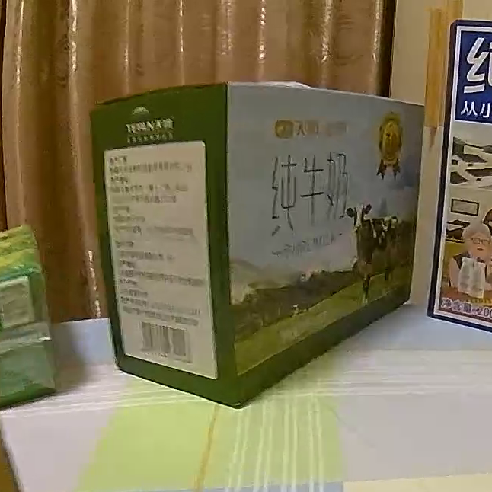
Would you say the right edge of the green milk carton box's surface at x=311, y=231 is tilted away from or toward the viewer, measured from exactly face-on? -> away from the viewer
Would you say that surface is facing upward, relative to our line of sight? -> no
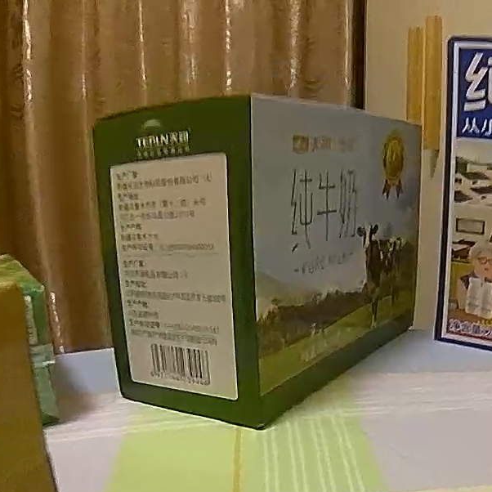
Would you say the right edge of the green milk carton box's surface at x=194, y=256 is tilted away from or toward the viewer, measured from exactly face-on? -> toward the viewer
